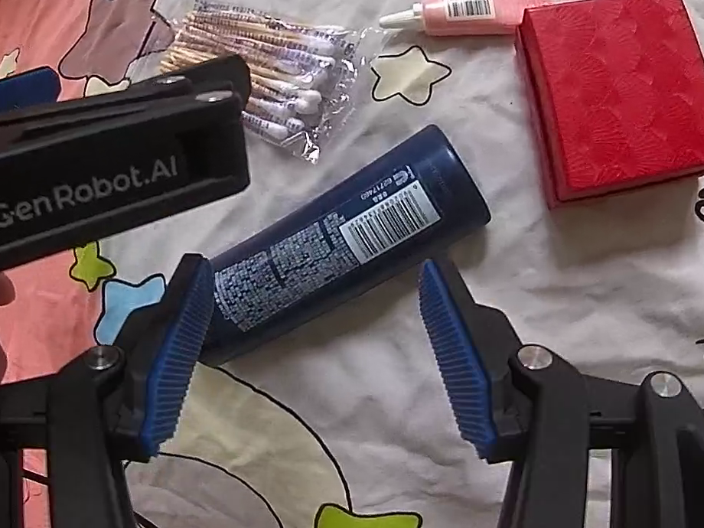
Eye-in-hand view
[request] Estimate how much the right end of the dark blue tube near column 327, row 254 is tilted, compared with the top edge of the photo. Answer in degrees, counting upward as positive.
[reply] 31
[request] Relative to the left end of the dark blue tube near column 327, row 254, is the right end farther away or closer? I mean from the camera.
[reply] Closer
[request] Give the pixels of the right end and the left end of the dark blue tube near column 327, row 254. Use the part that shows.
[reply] column 465, row 166 and column 186, row 335
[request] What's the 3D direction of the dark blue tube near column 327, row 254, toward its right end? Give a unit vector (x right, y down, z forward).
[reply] [0.83, -0.50, -0.26]
